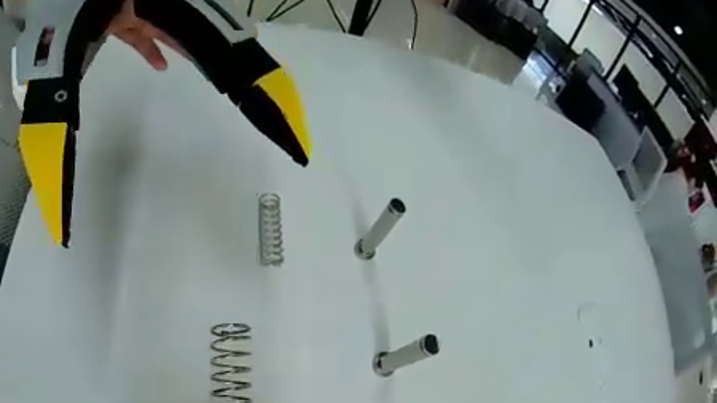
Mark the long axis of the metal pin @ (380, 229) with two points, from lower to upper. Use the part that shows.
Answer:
(358, 256) and (402, 201)
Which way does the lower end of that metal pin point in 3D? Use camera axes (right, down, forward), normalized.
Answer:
[-0.36, 0.58, 0.73]
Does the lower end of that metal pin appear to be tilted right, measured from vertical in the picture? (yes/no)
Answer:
no
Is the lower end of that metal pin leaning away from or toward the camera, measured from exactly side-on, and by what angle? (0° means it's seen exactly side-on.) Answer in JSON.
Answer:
{"direction": "away", "degrees": 49}
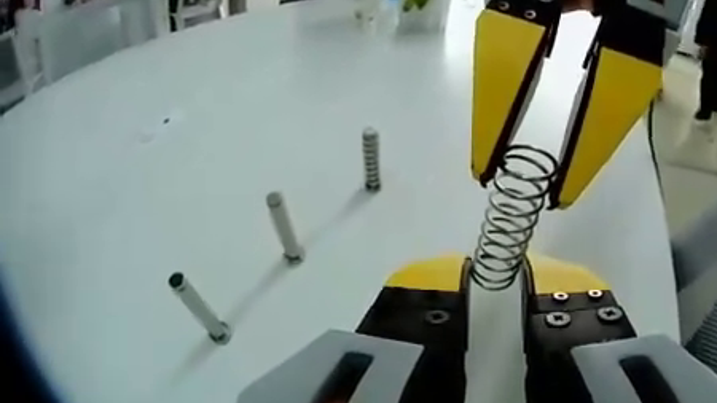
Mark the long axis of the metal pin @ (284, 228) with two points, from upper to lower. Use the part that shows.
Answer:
(272, 192) and (298, 264)
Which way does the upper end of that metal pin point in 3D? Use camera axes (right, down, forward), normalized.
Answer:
[-0.09, -0.73, -0.68]
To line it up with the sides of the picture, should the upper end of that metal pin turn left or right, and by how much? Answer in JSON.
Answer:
{"turn": "right", "degrees": 20}
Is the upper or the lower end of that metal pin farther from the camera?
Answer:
the lower end
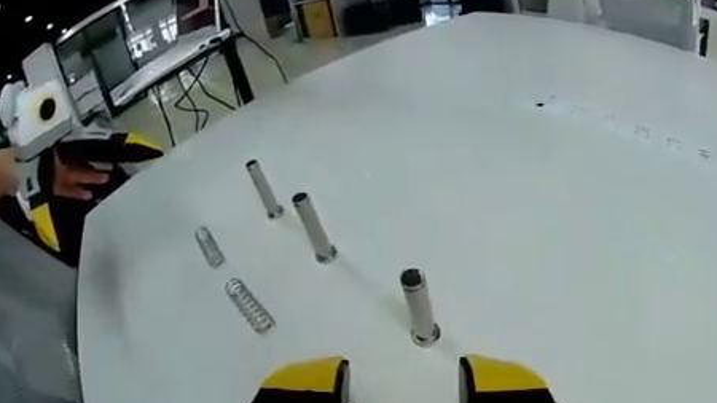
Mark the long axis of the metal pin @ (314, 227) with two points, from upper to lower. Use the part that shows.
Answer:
(298, 193) and (330, 261)
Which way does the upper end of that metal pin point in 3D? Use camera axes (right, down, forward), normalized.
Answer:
[-0.24, -0.75, -0.62]
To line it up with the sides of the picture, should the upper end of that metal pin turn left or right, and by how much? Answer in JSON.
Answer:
{"turn": "right", "degrees": 25}
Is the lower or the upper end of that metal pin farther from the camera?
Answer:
the lower end
